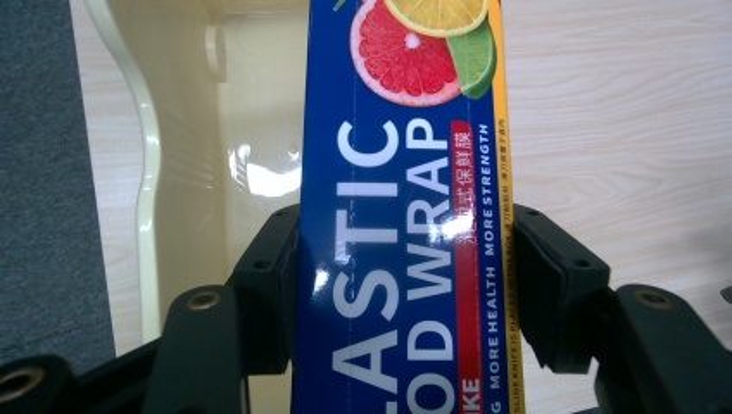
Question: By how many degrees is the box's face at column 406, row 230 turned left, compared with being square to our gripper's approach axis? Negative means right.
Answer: -1

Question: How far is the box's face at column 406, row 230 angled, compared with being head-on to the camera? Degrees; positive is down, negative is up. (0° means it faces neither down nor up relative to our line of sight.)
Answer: -8

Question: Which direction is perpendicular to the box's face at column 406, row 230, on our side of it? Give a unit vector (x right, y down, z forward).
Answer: [0.01, -0.20, -0.98]

